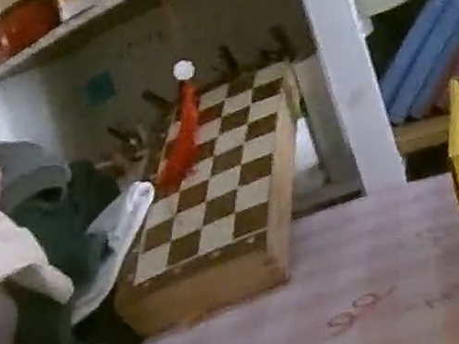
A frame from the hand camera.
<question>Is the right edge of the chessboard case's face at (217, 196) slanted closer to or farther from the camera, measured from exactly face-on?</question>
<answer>closer to the camera</answer>
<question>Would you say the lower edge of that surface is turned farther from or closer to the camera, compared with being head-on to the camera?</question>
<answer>closer to the camera</answer>
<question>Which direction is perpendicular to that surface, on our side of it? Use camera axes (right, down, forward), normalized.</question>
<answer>x=-0.46, y=-0.70, z=-0.54</answer>
